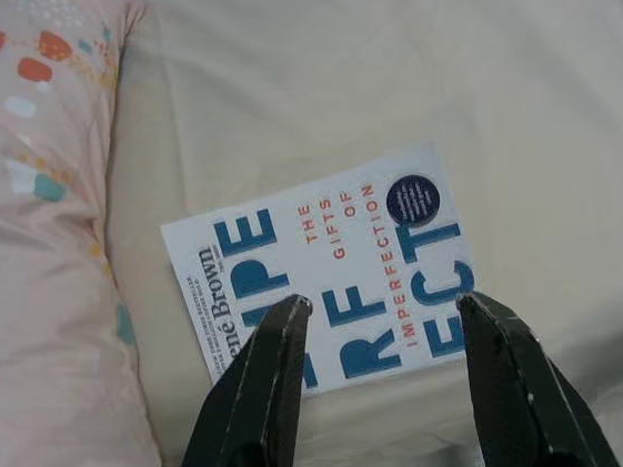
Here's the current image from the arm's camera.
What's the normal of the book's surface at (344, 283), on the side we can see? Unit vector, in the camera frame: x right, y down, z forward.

(-0.19, -0.05, -0.98)

